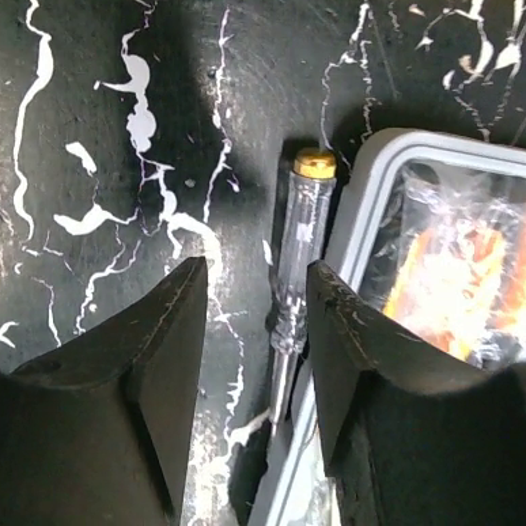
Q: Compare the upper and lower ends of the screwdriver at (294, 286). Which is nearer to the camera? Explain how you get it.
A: Ends: lower (273, 434); upper (314, 148)
Axis, upper to lower (right, down, forward): [-0.10, 0.86, 0.50]
Result: The upper end
